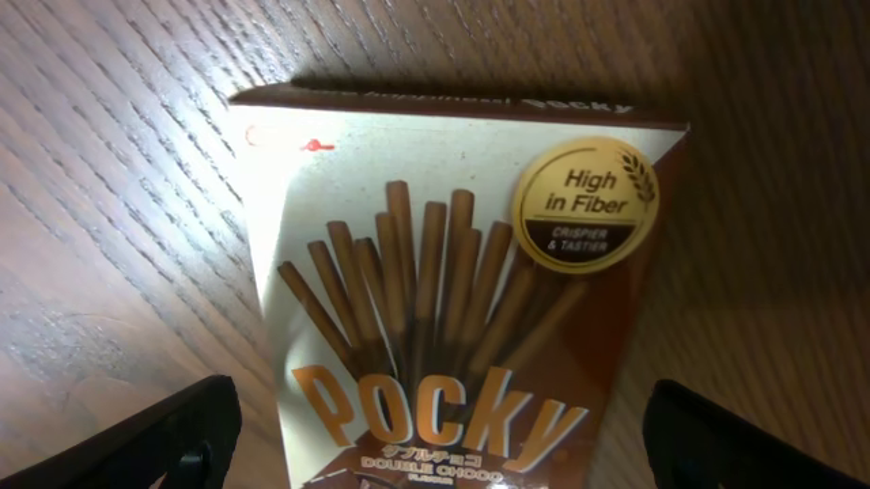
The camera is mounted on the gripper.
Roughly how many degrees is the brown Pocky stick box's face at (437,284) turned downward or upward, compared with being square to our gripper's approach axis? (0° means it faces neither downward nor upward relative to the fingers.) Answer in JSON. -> {"direction": "none", "degrees": 0}
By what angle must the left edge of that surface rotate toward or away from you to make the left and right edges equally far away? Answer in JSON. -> {"turn": "toward", "degrees": 5}
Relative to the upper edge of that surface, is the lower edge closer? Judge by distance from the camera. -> No
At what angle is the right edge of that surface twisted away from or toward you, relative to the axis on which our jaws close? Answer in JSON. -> {"direction": "toward", "degrees": 4}
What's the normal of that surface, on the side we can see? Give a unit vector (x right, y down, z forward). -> [-0.08, 0.43, -0.90]
